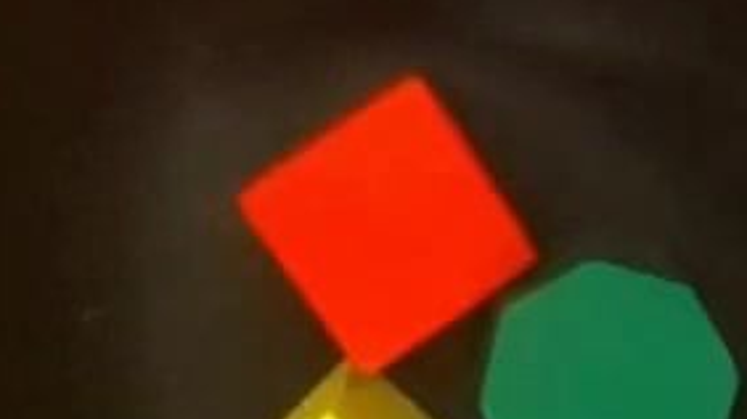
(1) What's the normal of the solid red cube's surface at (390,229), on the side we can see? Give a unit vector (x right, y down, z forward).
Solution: (-0.03, 0.16, -0.99)
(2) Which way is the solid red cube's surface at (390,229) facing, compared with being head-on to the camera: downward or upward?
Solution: downward
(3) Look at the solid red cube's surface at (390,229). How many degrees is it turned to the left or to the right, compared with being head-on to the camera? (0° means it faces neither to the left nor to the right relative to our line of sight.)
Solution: 1° to the left
